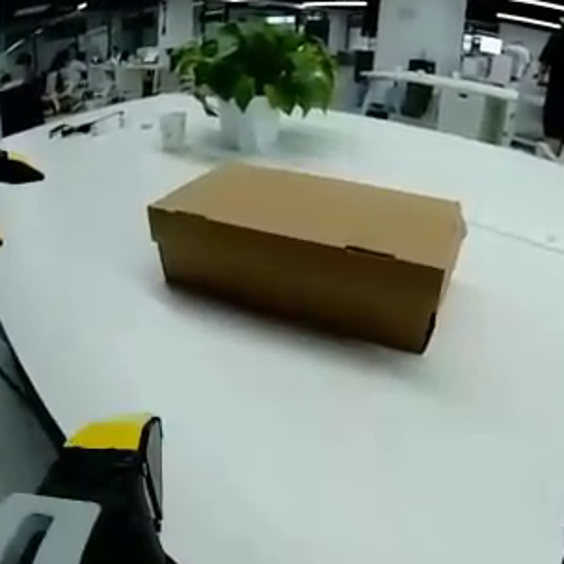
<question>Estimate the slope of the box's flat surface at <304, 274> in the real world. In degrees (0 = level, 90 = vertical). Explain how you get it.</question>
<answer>Normal (right, down, forward): x=-0.45, y=0.54, z=-0.71
Up: x=-0.03, y=-0.82, z=-0.57
Result: 88°</answer>
